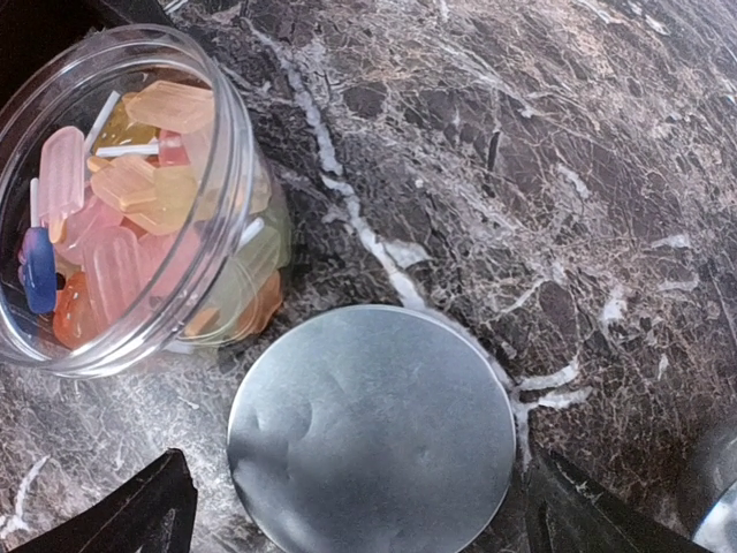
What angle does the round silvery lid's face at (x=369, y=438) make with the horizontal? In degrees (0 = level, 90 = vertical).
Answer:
2°
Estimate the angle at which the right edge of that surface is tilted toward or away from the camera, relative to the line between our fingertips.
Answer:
4° toward the camera
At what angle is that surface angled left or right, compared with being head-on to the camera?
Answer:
3° left
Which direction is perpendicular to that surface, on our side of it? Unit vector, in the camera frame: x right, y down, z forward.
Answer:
x=-0.05, y=-0.20, z=-0.98
